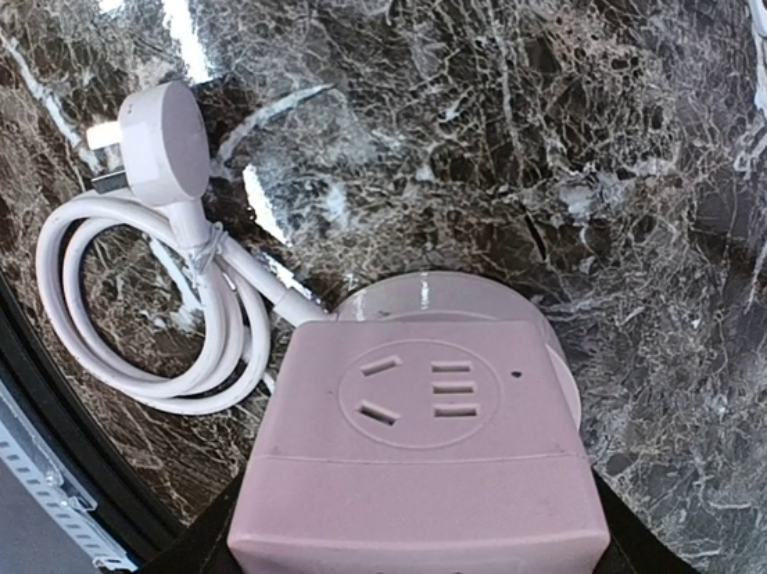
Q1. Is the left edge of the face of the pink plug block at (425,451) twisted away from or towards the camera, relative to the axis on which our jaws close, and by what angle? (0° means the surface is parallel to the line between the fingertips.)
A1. 0 degrees

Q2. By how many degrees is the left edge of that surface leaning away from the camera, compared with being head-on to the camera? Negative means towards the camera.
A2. 0

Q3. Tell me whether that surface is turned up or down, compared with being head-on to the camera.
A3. up

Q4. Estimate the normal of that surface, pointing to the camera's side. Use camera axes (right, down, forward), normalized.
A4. [-0.04, -0.86, -0.52]

